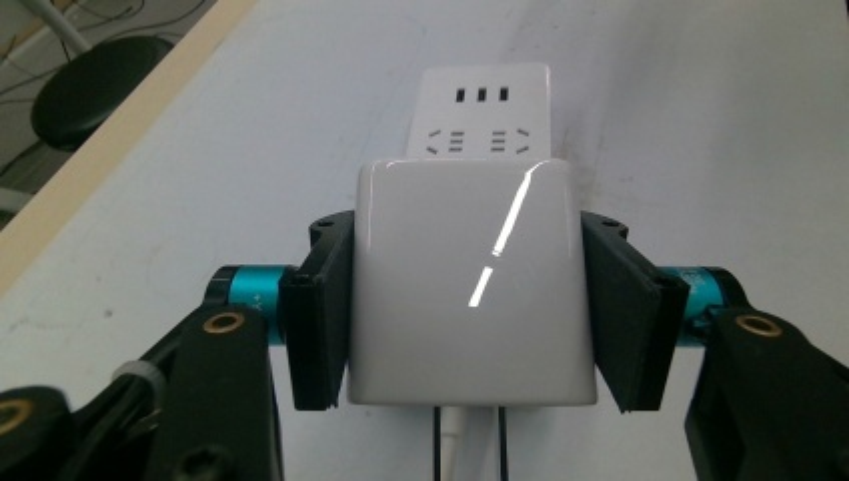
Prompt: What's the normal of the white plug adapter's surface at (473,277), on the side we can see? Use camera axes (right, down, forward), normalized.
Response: (-0.03, -0.28, -0.96)

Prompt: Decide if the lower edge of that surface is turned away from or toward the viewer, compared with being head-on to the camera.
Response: Toward the viewer

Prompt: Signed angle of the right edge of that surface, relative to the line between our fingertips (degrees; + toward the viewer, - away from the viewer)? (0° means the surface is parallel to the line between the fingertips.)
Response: 2

